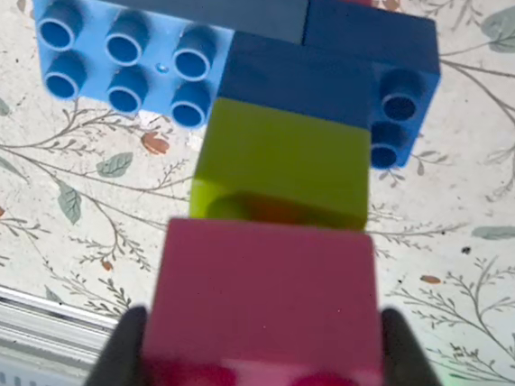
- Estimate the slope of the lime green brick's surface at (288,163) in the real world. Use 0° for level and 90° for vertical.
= 87 degrees
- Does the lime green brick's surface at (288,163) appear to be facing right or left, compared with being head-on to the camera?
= Right
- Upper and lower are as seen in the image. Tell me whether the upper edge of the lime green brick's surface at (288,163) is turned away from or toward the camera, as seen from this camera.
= Away from the camera
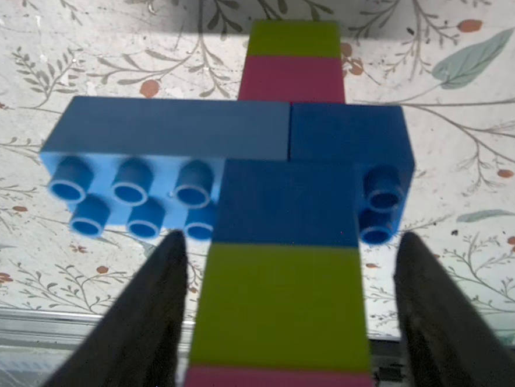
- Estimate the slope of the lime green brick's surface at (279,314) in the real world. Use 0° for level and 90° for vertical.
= 86 degrees
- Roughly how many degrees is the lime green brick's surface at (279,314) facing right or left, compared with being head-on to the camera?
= 0 degrees
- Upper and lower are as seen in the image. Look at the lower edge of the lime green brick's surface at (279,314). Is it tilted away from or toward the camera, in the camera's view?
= Toward the camera
